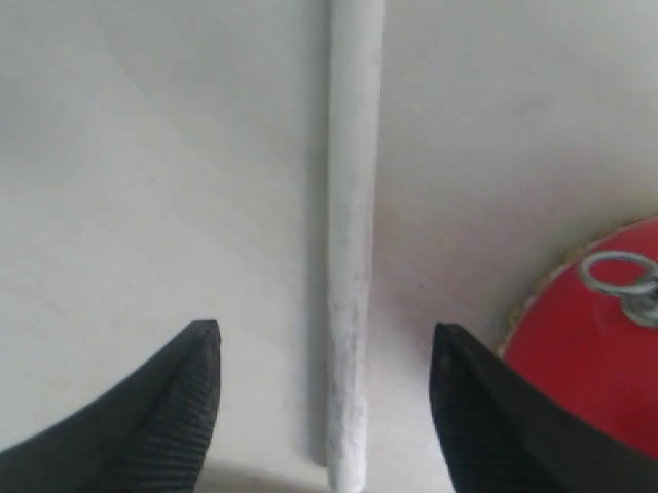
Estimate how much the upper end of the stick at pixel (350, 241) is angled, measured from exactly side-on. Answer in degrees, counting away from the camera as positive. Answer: -20
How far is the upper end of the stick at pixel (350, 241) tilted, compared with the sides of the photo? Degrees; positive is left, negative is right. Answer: -2
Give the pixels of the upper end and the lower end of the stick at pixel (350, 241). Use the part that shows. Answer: (357, 0) and (343, 492)
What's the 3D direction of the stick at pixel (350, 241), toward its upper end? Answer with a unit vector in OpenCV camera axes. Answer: (0.02, -0.96, -0.29)
